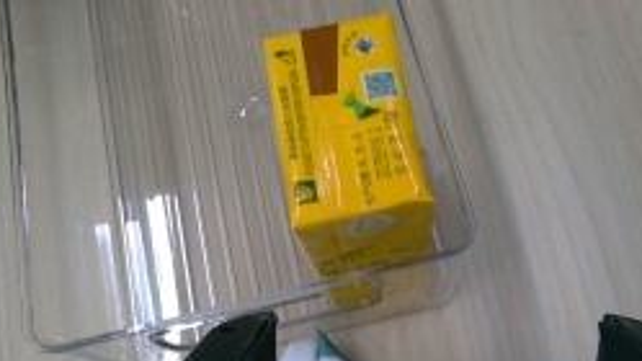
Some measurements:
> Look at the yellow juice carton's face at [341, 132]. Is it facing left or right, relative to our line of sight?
Left.
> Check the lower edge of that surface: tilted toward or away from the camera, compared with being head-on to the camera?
Toward.
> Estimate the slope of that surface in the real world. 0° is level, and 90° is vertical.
2°.
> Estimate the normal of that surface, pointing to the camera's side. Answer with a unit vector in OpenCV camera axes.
(-0.17, -0.44, -0.88)
